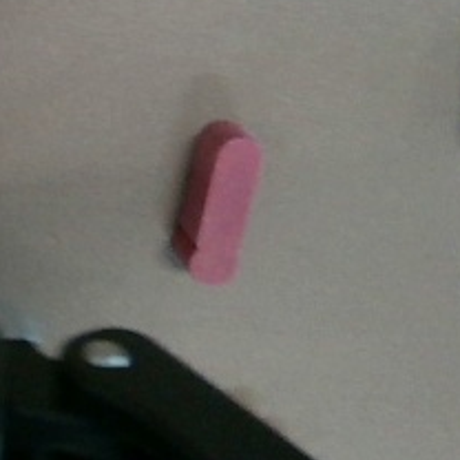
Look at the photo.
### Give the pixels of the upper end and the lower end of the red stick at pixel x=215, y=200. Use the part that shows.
x=230, y=121 and x=199, y=281

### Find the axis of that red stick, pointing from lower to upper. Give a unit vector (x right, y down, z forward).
(0.22, -0.87, -0.44)

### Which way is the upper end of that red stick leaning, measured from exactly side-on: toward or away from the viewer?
Toward

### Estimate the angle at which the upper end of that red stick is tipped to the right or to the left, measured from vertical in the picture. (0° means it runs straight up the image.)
Right by 11 deg

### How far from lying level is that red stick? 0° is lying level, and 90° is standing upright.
1 deg

